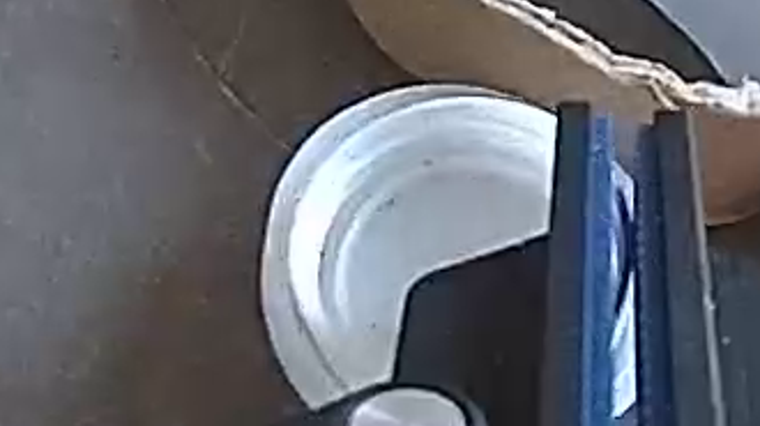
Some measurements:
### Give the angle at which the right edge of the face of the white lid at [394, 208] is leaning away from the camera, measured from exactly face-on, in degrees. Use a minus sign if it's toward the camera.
7

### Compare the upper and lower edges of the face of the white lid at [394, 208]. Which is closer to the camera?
Lower

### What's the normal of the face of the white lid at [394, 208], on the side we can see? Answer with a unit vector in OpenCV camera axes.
x=0.10, y=-0.19, z=-0.98

